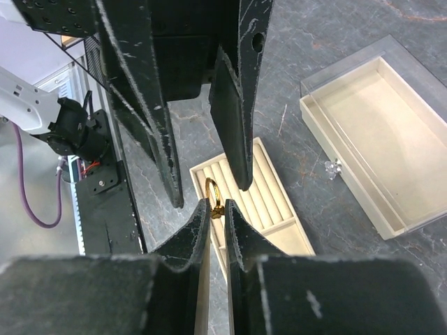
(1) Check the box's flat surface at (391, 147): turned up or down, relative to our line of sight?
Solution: up
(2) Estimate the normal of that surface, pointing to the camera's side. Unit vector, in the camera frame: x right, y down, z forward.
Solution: [-0.30, -0.34, -0.89]
